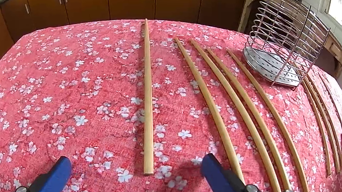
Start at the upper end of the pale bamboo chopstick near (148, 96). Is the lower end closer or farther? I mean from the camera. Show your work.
Ends: lower (148, 175); upper (146, 18)
Axis, upper to lower (right, down, forward): x=0.10, y=0.75, z=-0.65
Result: Closer
